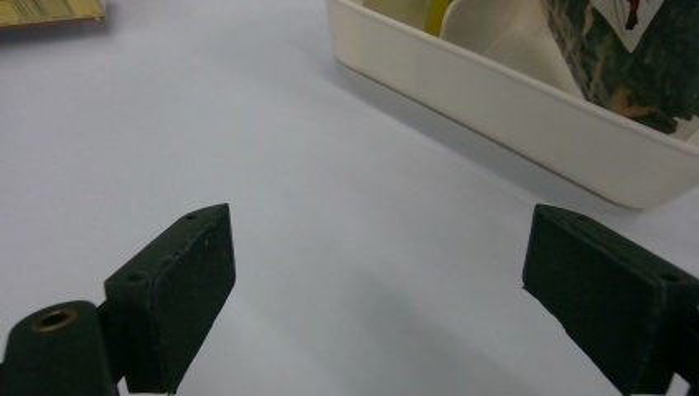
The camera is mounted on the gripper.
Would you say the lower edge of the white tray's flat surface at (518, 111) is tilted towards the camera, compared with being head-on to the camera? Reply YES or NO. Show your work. Normal (right, down, forward): (-0.62, 0.71, -0.34)
Result: NO
